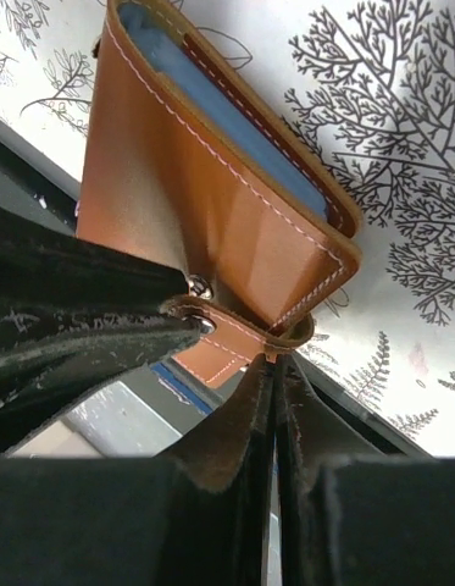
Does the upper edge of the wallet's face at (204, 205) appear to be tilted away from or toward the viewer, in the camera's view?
Toward.
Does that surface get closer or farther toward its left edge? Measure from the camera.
Farther.
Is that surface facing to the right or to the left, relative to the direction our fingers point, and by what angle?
32 deg left.
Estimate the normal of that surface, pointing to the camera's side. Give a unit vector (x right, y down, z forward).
x=-0.58, y=0.58, z=-0.57
